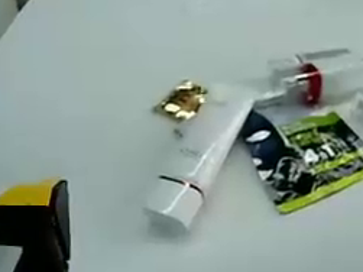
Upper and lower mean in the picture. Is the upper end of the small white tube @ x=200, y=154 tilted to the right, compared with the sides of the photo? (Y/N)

Y

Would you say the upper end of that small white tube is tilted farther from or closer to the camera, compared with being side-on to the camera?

farther from the camera

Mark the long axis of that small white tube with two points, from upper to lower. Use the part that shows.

x=239, y=84 and x=159, y=224

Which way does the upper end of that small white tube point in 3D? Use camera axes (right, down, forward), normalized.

x=0.44, y=-0.66, z=0.61

